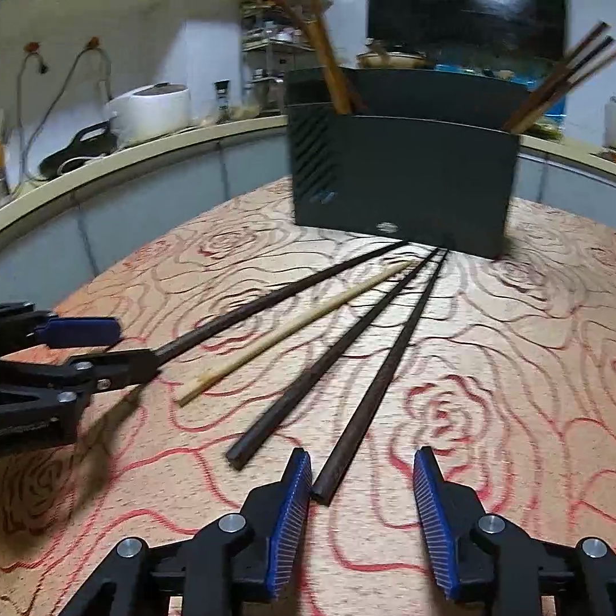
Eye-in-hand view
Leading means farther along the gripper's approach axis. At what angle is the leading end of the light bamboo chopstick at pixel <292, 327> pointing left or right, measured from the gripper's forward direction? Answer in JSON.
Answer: {"direction": "right", "degrees": 44}
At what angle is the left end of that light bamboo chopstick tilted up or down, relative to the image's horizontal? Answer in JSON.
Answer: {"direction": "down", "degrees": 31}
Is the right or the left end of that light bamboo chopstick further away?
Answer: right
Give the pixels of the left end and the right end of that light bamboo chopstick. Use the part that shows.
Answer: <175, 400> and <414, 260>
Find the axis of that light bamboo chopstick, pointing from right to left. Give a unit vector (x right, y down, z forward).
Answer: (-0.74, 0.41, -0.54)
